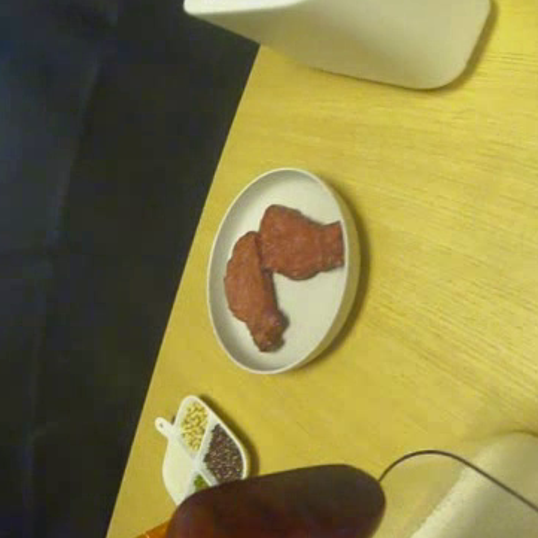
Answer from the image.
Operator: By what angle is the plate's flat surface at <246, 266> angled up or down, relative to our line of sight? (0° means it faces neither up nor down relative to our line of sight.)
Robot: Up by 8 deg
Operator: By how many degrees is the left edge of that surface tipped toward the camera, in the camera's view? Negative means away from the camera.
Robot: -49
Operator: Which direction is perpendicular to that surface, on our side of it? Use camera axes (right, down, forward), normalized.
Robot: (-0.71, -0.09, -0.69)
